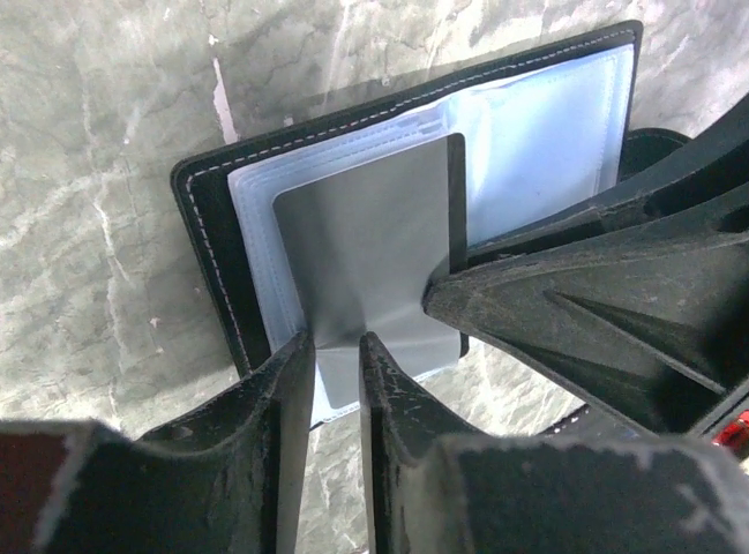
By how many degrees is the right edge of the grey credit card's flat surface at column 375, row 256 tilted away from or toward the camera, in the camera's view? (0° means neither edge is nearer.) Away from the camera by 30°.
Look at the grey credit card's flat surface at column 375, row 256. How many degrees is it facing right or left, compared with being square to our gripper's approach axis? Right by 27°.
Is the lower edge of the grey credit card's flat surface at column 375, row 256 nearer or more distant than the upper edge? More distant.
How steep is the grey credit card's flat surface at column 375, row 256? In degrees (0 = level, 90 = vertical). 5°.
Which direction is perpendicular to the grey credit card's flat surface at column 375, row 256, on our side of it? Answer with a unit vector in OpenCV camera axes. x=0.45, y=0.47, z=-0.76
